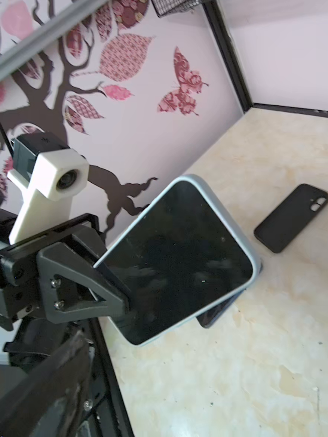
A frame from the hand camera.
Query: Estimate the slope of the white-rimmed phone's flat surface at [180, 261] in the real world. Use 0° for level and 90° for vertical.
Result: 58°.
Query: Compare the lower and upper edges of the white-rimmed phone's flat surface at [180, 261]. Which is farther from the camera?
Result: Lower.
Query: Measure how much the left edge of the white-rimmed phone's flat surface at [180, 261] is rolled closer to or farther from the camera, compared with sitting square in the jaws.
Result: 26° farther.
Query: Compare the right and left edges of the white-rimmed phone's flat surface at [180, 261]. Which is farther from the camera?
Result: Left.
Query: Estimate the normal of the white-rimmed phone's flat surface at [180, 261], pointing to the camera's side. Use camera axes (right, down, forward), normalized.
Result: x=-0.57, y=0.34, z=-0.75
